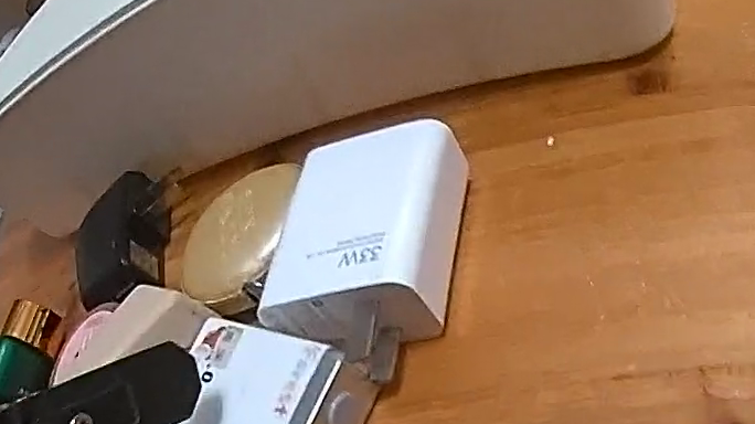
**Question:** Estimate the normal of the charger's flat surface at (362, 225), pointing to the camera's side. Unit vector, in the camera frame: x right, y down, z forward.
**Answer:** x=-0.46, y=-0.60, z=-0.65

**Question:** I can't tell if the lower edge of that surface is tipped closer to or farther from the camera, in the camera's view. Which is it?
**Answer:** Closer

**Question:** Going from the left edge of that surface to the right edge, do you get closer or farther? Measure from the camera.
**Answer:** Closer

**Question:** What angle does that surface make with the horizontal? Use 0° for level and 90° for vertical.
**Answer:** 1°

